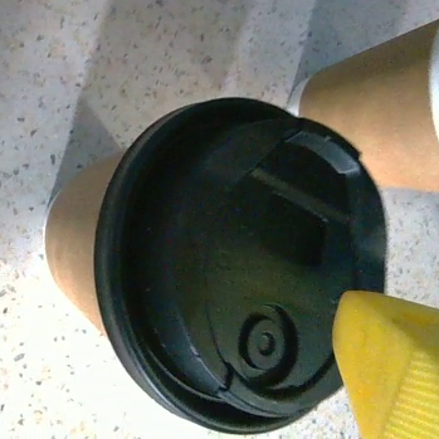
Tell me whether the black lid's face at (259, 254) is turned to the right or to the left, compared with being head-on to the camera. to the right
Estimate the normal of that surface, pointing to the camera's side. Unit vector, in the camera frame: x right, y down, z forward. x=0.58, y=0.02, z=-0.81
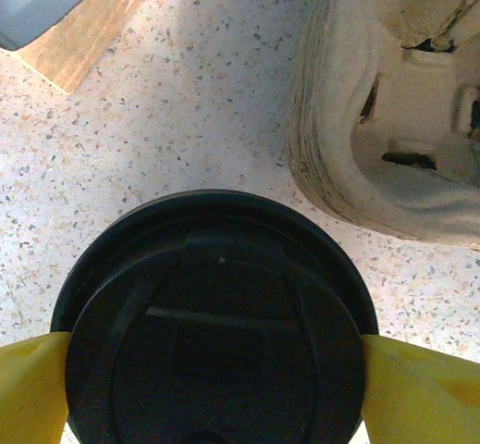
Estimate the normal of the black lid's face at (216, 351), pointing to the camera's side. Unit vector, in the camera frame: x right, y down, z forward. x=0.08, y=0.16, z=-0.98
